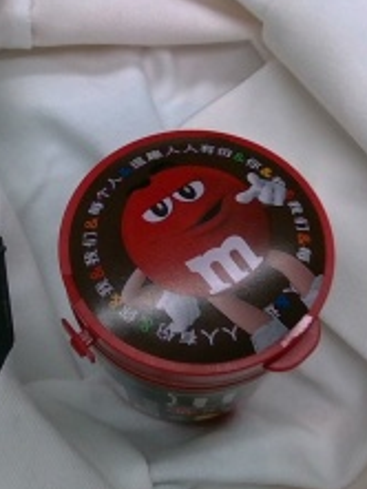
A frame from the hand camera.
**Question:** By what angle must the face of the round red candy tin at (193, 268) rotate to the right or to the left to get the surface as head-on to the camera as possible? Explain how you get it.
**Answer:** Normal (right, down, forward): [0.01, -0.44, -0.90]
Result: turn it 2° left

